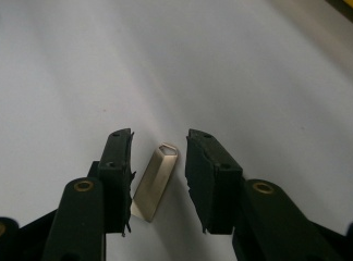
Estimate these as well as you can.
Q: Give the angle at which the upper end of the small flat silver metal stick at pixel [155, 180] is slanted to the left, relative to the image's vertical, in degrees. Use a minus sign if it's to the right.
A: -23
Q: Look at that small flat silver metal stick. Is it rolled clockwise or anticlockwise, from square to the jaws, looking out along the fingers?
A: Clockwise
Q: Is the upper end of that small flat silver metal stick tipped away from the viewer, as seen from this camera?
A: Yes
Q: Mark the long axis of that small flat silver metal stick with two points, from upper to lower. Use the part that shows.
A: [169, 144] and [139, 217]
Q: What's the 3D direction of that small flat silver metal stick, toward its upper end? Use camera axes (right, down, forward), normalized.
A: [0.35, -0.86, 0.38]
